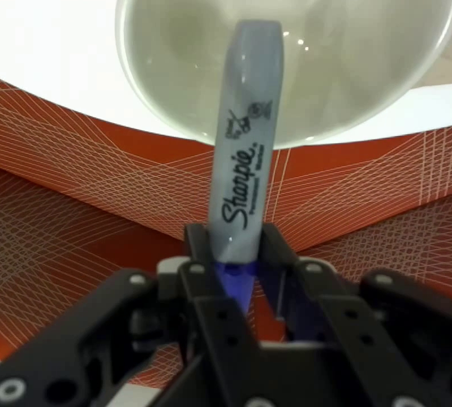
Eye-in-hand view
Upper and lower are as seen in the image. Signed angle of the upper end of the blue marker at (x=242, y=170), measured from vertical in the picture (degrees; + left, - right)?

-7

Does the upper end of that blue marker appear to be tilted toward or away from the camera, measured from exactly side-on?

Toward

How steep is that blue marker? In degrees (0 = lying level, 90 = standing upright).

38 degrees

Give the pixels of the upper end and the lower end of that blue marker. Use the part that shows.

(x=260, y=20) and (x=225, y=309)

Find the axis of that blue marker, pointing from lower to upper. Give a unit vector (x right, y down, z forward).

[0.10, -0.94, -0.31]

